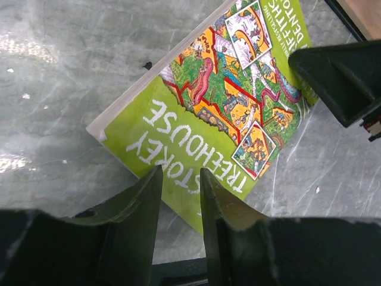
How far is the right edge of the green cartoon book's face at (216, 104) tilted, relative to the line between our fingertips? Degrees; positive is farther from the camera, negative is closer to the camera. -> 32
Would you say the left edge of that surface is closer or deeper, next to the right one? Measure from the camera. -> closer
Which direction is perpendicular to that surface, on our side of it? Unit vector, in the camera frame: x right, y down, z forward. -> x=0.53, y=0.17, z=-0.83
